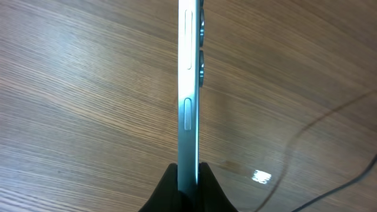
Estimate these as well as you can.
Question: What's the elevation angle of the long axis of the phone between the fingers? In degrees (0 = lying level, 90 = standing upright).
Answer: 1°

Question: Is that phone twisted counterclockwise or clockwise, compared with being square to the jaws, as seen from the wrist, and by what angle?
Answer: 1° CW

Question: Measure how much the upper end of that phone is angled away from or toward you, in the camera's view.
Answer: 1° toward

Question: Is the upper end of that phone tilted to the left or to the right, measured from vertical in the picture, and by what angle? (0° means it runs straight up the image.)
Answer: 1° right

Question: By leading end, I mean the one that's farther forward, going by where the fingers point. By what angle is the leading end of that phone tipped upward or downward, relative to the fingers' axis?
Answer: 66° up

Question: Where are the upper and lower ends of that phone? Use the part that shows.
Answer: (192, 0) and (187, 202)

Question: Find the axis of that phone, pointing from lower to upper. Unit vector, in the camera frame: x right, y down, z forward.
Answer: x=0.02, y=-1.00, z=-0.03

